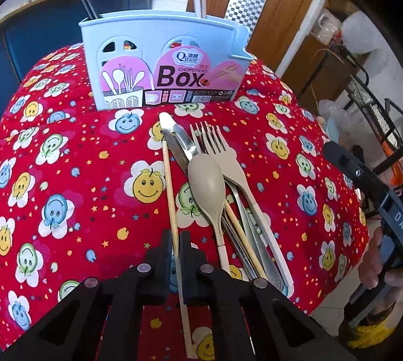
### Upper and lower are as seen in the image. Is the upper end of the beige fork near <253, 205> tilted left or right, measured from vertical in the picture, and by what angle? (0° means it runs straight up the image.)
Left by 28 degrees

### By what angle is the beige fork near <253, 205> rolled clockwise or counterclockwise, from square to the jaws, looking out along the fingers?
Counterclockwise by 30 degrees

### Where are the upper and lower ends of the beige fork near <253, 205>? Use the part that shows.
<201, 122> and <293, 293>

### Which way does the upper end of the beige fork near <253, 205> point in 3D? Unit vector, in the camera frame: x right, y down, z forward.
(-0.47, -0.84, 0.28)

